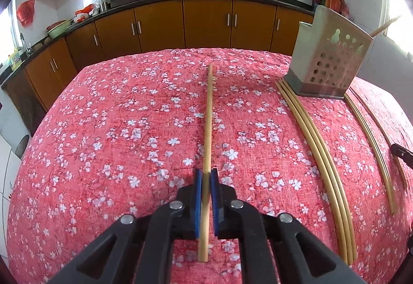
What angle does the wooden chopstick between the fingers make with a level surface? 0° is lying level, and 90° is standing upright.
1 deg

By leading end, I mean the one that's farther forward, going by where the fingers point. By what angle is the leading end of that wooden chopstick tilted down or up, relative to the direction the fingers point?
35 deg up

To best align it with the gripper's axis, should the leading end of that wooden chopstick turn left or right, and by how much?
Turn it 3 deg left

